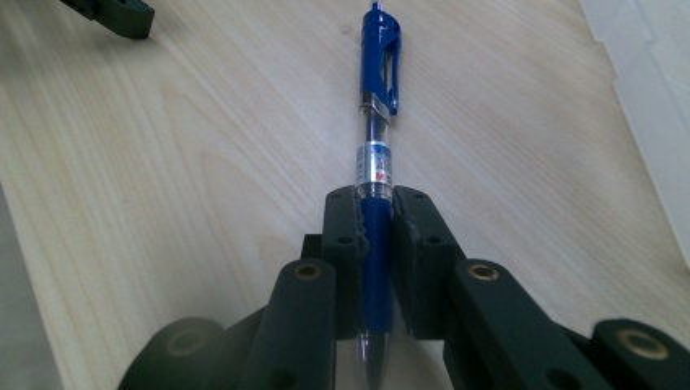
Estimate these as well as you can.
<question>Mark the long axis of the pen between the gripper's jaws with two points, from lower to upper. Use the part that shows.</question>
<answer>(375, 389) and (378, 2)</answer>
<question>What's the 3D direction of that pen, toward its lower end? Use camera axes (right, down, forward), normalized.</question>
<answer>x=-0.04, y=0.92, z=-0.40</answer>
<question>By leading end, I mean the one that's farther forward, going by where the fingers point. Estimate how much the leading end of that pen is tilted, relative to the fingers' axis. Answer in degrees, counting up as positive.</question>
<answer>49</answer>
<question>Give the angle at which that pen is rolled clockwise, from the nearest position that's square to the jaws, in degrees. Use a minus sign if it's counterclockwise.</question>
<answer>3</answer>
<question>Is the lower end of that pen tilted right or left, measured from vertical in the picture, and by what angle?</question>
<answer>0°</answer>
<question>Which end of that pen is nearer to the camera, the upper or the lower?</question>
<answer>the lower end</answer>
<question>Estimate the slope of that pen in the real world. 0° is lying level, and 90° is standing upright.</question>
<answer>2°</answer>
